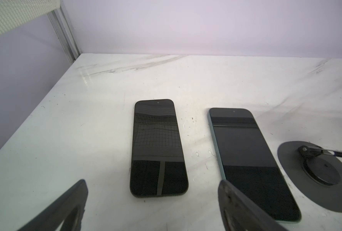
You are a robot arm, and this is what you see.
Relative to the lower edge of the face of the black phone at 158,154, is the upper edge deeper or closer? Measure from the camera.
deeper
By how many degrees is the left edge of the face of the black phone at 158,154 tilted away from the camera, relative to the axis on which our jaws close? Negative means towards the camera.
1
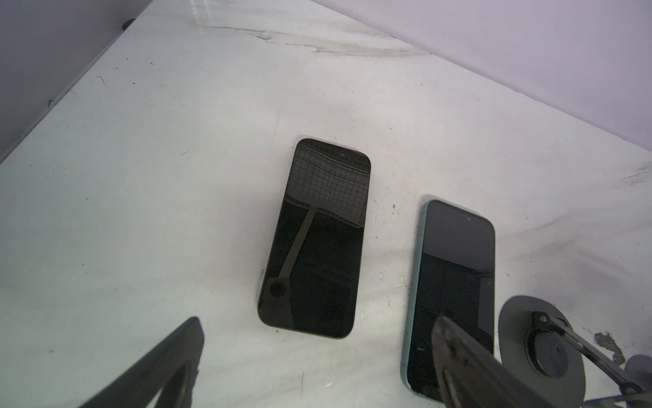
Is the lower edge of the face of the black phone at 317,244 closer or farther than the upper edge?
closer
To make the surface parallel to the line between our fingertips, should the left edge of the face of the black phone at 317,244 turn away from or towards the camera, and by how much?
turn it away from the camera by 11 deg
